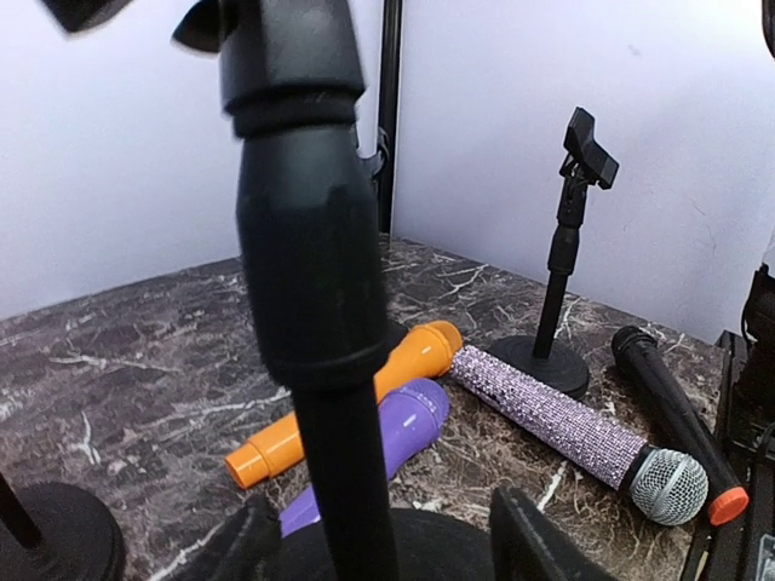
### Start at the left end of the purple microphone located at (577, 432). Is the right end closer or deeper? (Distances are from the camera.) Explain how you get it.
Ends: right (699, 510); left (456, 354)
Axis, left to right (right, down, forward): [0.54, 0.32, -0.78]
Result: closer

